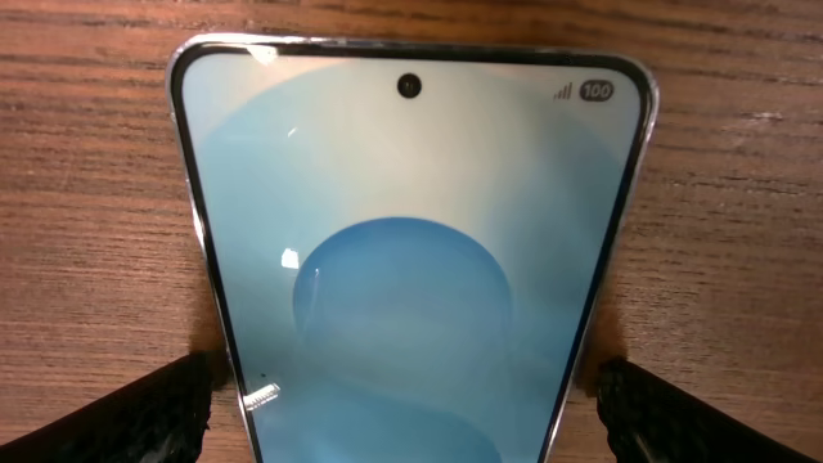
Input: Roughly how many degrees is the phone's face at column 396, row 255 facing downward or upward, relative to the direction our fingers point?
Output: down by 1 degree
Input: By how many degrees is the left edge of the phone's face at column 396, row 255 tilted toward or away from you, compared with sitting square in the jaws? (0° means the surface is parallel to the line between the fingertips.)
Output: toward by 1 degree
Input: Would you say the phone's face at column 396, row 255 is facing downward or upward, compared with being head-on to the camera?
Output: down
